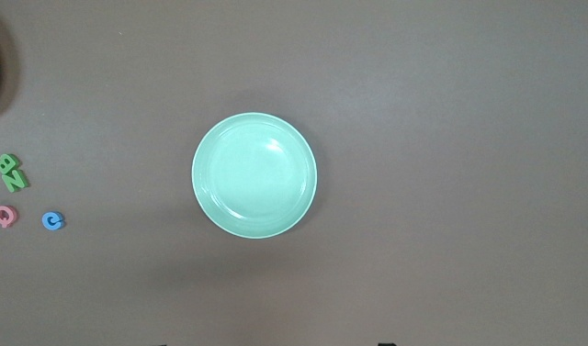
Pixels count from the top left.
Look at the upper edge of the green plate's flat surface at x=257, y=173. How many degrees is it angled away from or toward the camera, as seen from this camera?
toward by 5°
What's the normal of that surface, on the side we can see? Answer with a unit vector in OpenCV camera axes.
x=-0.04, y=0.07, z=-1.00
